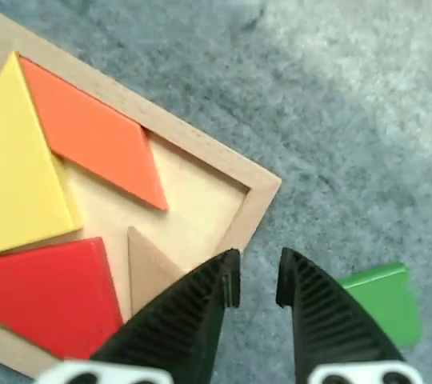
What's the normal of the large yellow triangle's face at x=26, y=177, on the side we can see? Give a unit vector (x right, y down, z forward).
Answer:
[-0.03, 0.10, -0.99]
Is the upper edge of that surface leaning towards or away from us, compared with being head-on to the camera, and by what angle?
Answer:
4° towards
